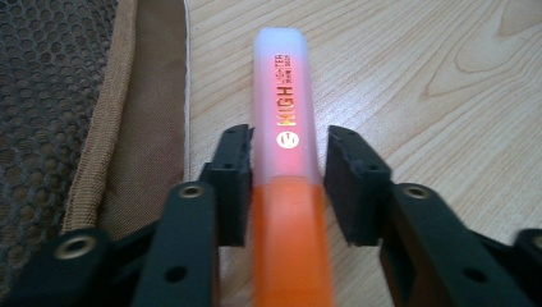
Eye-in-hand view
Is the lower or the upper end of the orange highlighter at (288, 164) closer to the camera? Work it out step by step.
Ends: lower (293, 306); upper (282, 27)
Axis, upper to lower (right, down, forward): (0.01, 0.89, -0.46)
Result: The lower end
